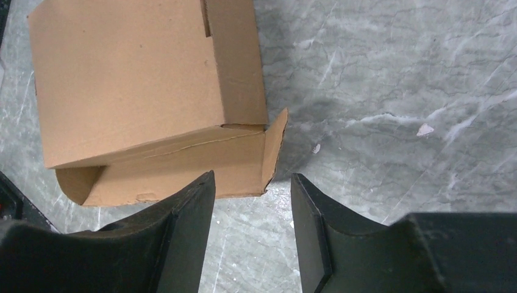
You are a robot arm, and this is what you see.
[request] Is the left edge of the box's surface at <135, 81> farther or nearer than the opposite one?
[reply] farther
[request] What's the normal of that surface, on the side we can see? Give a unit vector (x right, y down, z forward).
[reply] (-0.50, 0.04, -0.87)
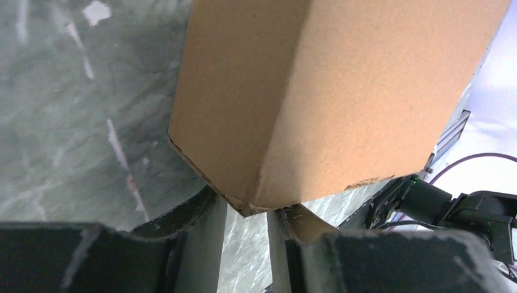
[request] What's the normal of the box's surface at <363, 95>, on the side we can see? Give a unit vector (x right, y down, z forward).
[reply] (0.58, 0.42, -0.70)
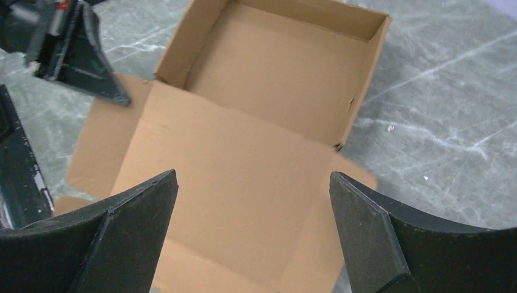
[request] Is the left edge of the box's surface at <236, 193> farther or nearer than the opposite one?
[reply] farther
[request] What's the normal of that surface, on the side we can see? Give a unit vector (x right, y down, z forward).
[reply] (-0.20, -0.11, -0.97)
